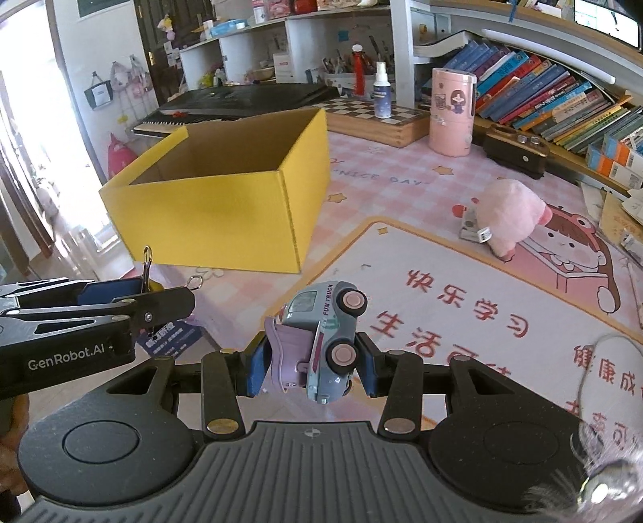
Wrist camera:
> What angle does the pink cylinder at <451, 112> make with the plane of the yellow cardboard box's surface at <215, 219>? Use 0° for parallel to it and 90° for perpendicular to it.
2 degrees
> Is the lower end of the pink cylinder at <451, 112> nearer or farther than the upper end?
farther
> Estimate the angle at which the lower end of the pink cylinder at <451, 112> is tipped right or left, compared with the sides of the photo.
left by 3 degrees
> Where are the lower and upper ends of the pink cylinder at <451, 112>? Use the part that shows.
<448, 156> and <453, 69>
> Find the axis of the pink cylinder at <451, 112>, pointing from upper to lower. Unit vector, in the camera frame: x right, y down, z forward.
x=0.09, y=0.75, z=0.66
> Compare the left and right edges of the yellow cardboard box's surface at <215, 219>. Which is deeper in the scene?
left
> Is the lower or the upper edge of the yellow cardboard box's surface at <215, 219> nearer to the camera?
upper
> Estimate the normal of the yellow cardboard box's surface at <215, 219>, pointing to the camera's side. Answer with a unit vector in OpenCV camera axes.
x=-0.17, y=0.69, z=-0.70
